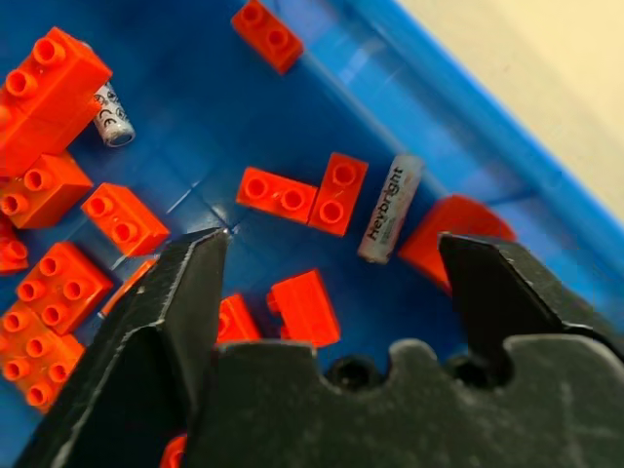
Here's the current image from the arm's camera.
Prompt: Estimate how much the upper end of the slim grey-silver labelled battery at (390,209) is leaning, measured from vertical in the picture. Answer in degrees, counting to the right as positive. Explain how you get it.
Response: Ends: upper (411,154); lower (370,262)
Result: 21

